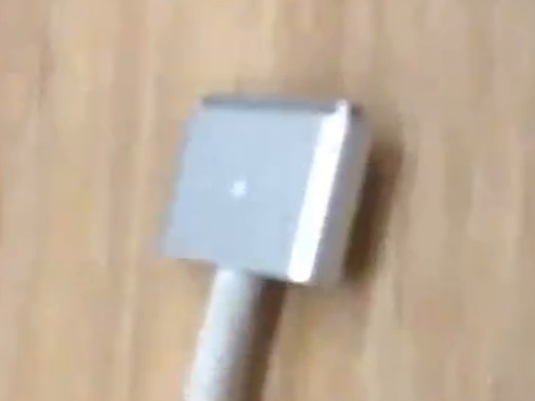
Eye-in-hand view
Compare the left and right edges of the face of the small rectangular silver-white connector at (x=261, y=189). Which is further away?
The left edge.
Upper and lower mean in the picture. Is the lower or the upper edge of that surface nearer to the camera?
The lower edge.
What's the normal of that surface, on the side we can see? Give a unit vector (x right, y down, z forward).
x=-0.58, y=-0.22, z=-0.79
